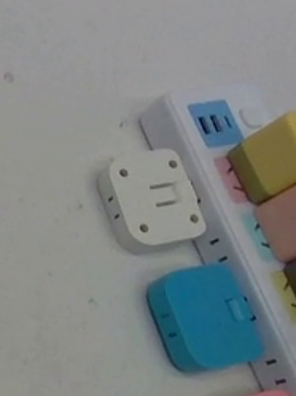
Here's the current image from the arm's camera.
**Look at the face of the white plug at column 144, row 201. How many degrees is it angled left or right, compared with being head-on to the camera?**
32 degrees right

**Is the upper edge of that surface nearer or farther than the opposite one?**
farther

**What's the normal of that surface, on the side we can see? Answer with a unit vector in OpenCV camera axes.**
[0.48, -0.45, -0.75]

